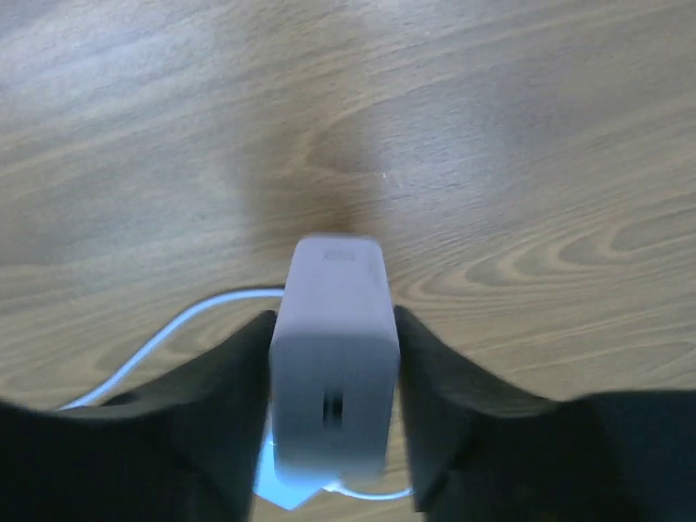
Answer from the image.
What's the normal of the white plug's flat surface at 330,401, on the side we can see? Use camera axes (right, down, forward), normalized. [0.03, 0.30, -0.95]
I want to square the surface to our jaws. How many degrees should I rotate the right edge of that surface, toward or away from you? turn it toward me by 2°
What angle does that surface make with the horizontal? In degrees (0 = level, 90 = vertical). 11°
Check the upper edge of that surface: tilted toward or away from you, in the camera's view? toward
